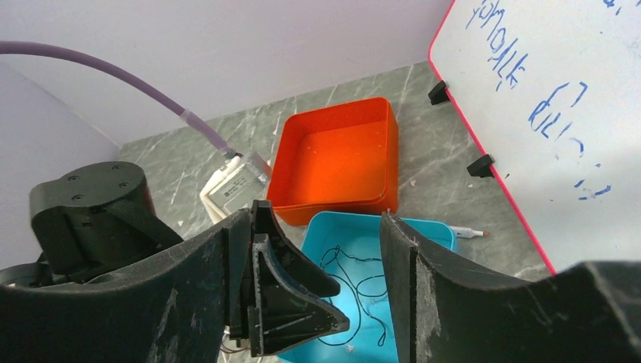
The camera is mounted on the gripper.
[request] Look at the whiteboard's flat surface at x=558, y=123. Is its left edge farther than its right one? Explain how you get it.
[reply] Normal (right, down, forward): [-0.96, -0.03, -0.26]
Result: yes
